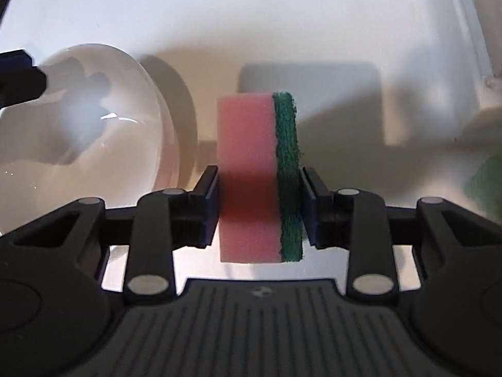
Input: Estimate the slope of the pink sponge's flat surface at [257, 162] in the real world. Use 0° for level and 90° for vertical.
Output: 6°
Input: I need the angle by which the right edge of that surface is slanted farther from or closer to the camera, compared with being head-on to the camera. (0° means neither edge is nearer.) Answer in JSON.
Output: {"direction": "closer", "degrees": 8}
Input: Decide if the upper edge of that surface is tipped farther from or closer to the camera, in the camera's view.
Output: farther
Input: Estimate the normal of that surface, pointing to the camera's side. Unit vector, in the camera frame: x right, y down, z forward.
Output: x=-0.15, y=-0.18, z=-0.97
